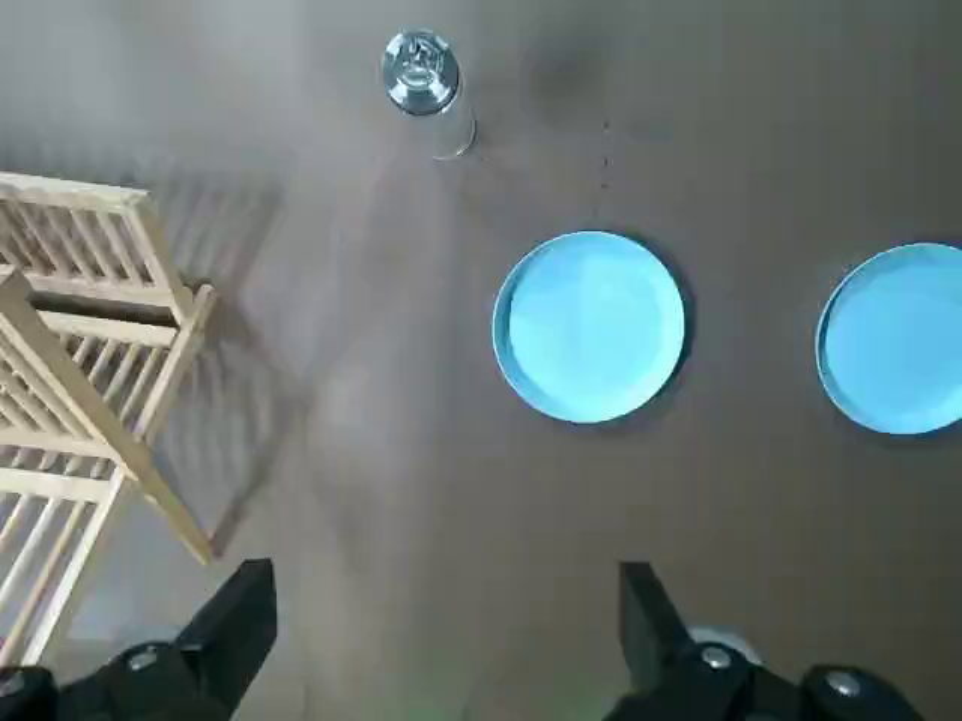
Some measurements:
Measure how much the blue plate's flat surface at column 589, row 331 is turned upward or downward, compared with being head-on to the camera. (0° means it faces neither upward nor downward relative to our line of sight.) 6 degrees downward
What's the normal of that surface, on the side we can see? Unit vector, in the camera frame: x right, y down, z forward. x=-0.04, y=0.15, z=-0.99
